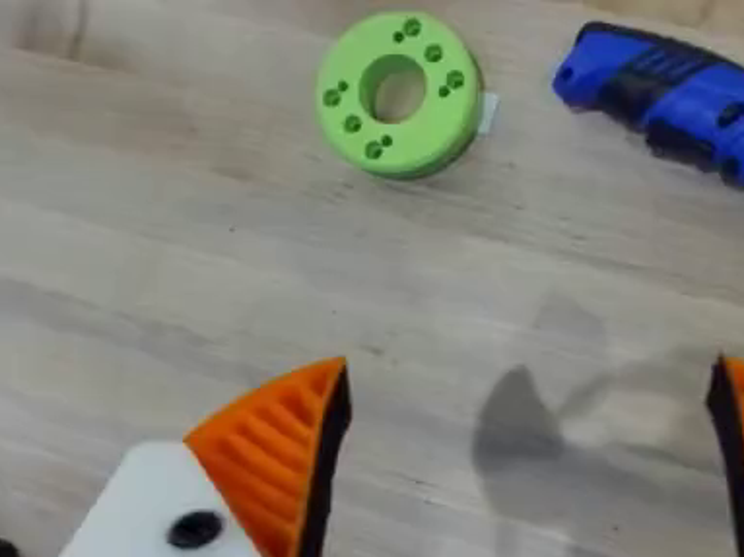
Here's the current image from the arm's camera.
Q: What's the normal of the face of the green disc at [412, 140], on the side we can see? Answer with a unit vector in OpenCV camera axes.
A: x=-0.34, y=-0.12, z=-0.93
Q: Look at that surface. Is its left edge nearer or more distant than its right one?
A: More distant
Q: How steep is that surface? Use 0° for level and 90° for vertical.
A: 1 degree
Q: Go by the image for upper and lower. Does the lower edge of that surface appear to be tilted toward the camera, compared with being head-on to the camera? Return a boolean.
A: True
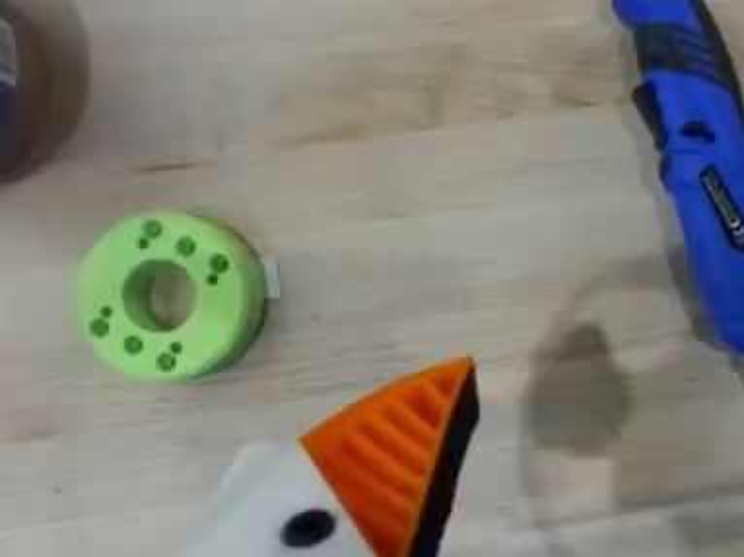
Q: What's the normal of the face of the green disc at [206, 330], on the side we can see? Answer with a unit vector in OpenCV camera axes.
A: x=-0.32, y=-0.09, z=-0.94
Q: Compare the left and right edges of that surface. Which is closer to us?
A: Right
